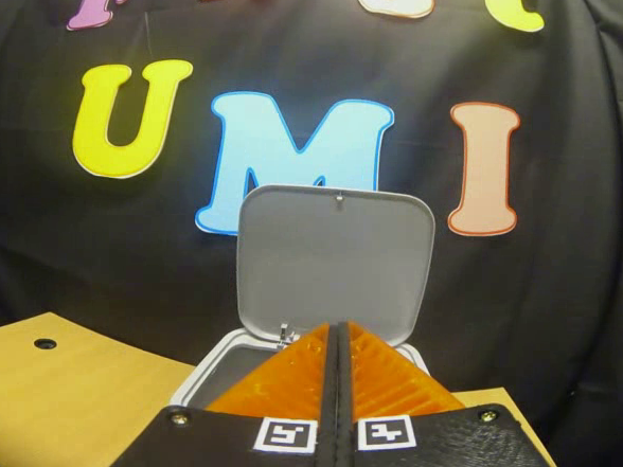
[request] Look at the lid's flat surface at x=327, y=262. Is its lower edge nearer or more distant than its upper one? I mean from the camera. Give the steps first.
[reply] Normal (right, down, forward): [-0.01, 0.26, -0.97]
Result: more distant
